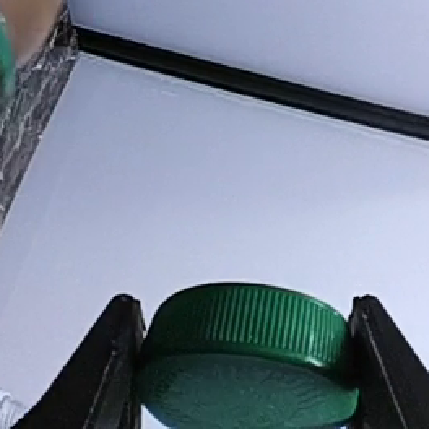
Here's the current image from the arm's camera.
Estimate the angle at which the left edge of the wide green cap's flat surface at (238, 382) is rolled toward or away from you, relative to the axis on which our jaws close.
Away from me by 6°
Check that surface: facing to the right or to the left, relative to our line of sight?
To the left
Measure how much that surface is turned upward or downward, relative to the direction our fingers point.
Downward by 1°
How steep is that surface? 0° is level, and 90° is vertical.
86°
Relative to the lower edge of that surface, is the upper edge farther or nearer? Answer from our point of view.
Nearer
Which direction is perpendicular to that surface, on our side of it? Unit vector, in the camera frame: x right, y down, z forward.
[-0.15, 0.70, -0.70]
